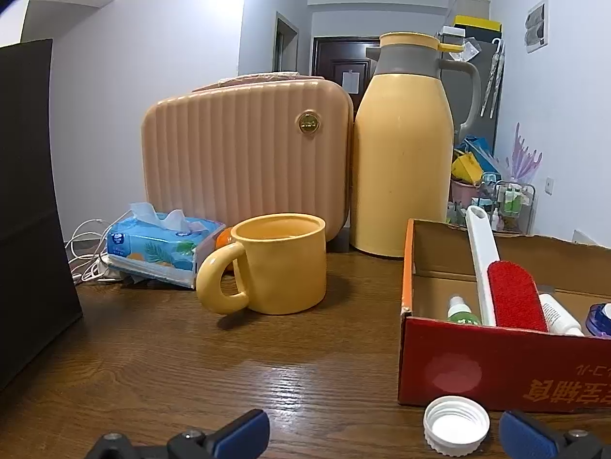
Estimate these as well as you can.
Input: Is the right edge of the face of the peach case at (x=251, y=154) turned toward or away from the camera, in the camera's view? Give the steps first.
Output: Normal (right, down, forward): x=-0.17, y=0.28, z=-0.94
Result: toward
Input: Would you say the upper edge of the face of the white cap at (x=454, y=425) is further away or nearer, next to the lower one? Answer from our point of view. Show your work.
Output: Normal (right, down, forward): x=-0.16, y=-0.93, z=-0.34
Result: further away
